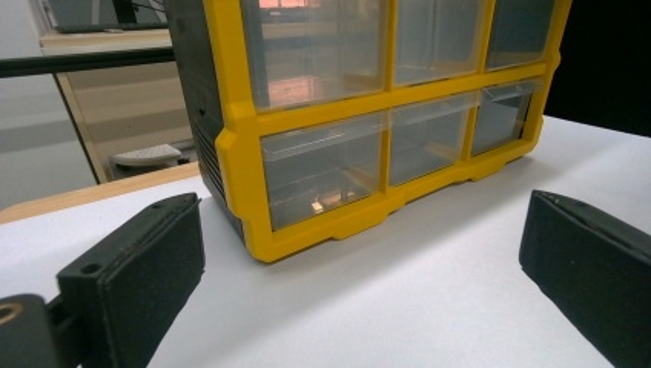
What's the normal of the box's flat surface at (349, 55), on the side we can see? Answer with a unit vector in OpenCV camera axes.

[0.54, 0.39, -0.74]

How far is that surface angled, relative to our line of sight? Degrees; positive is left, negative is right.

-37

